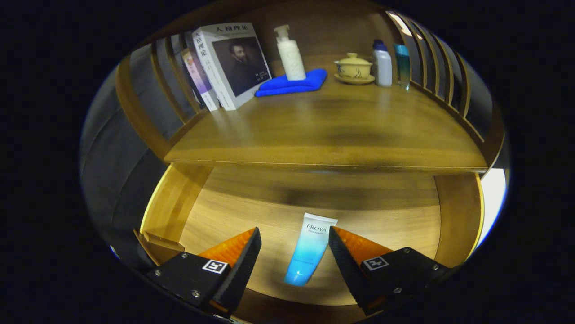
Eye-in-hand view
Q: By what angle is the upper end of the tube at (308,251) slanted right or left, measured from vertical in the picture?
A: 23° right.
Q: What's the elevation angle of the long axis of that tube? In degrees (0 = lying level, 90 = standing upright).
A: 0°.
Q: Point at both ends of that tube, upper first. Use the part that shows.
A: (321,216) and (292,285)
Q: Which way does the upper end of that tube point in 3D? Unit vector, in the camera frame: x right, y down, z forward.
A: (0.35, -0.76, 0.55)
